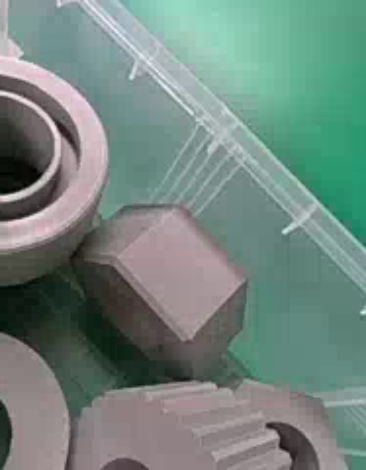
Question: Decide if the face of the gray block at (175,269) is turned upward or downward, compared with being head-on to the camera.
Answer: up

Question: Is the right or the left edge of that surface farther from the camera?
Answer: right

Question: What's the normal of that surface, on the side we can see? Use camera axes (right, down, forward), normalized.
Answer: [0.29, -0.36, -0.89]

